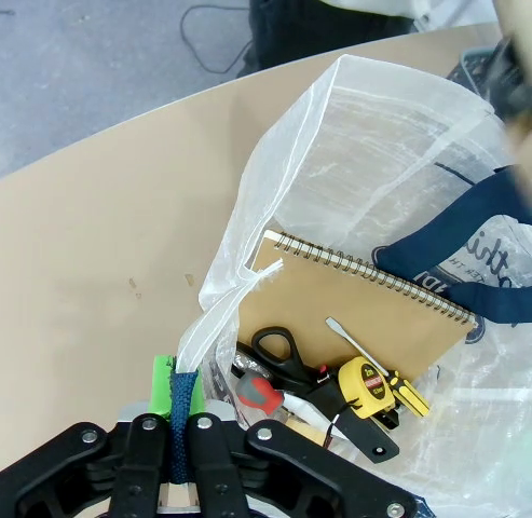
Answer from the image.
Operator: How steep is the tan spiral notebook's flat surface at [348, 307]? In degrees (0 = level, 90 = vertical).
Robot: 39 deg
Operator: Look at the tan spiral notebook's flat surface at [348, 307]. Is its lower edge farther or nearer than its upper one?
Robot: farther
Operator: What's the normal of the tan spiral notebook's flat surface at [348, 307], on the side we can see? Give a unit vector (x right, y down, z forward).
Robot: (-0.11, 0.48, -0.87)
